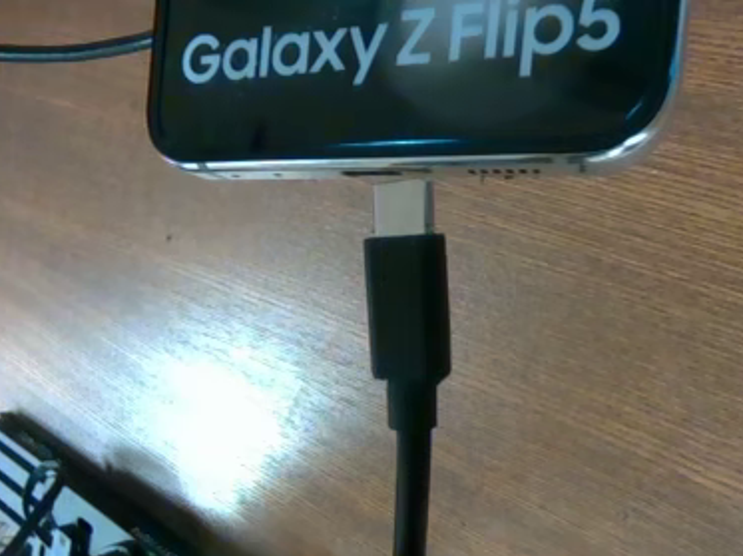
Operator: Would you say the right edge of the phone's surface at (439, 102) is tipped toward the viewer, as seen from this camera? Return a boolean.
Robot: True
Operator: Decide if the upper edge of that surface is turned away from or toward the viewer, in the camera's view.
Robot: Away
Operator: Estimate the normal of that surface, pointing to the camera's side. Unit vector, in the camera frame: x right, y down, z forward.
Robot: (-0.41, -0.09, -0.91)
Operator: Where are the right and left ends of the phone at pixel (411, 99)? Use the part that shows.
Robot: (677, 98) and (145, 102)
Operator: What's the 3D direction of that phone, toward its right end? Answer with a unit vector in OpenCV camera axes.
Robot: (0.91, 0.08, -0.42)
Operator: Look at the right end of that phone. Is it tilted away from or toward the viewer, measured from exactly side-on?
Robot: Toward
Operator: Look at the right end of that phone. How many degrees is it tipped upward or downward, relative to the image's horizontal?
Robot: 0°
